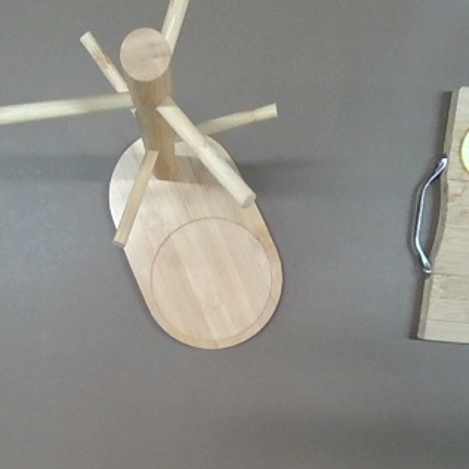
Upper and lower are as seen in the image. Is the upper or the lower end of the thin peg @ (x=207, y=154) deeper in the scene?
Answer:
Upper
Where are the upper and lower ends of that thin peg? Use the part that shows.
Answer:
(x=161, y=102) and (x=251, y=204)
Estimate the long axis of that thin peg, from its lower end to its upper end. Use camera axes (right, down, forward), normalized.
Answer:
(-0.62, -0.71, 0.32)
